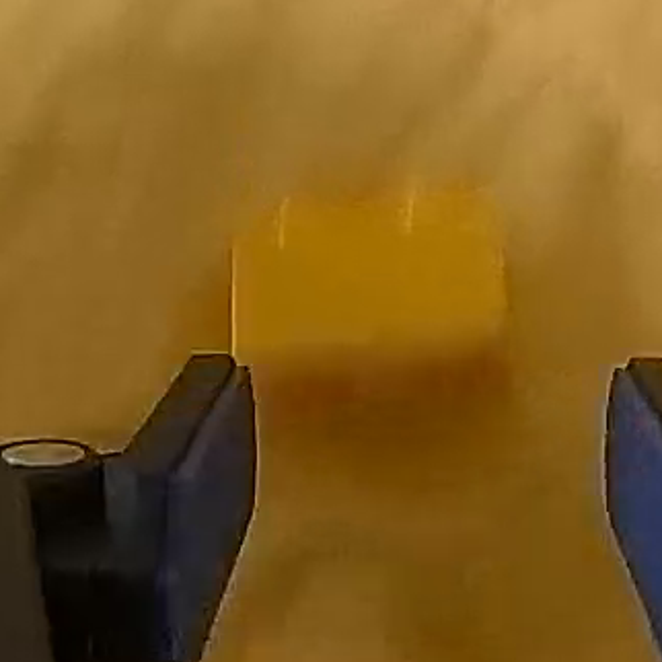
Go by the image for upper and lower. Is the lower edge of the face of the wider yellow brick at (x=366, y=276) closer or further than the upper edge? closer
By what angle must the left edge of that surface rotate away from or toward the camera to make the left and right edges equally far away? turn it 4 deg toward the camera
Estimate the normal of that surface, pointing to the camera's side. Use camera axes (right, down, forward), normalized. x=-0.08, y=-0.48, z=-0.88
